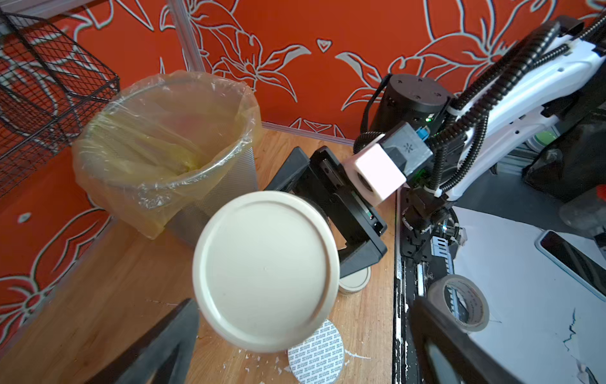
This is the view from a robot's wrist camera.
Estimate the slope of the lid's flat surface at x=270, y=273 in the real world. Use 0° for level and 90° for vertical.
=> 37 deg
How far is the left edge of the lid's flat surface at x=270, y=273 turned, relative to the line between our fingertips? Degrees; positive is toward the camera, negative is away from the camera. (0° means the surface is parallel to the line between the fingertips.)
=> 1
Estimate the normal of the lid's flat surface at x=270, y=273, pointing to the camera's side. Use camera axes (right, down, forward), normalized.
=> x=0.02, y=0.03, z=-1.00
